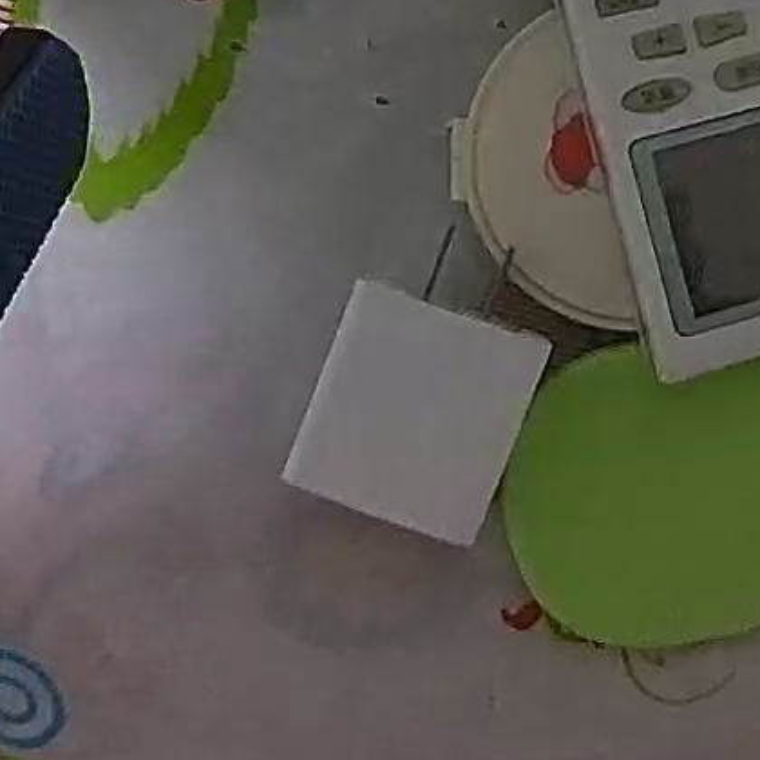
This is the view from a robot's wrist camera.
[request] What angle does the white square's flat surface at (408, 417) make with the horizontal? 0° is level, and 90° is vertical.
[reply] 3 deg.
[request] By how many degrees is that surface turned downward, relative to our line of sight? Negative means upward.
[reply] 10
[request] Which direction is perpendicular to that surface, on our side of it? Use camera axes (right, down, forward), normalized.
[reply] (-0.02, 0.14, -0.99)
